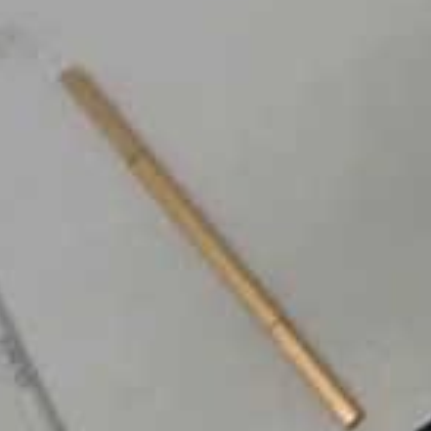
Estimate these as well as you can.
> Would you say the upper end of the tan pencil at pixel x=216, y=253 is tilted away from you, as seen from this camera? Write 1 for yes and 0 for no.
1
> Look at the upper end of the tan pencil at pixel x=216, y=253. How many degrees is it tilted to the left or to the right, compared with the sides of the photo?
to the left by 39°
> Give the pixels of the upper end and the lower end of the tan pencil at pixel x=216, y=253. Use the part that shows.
x=66, y=69 and x=357, y=423
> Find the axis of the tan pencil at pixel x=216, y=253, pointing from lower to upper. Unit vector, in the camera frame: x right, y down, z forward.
x=-0.56, y=-0.73, z=0.39
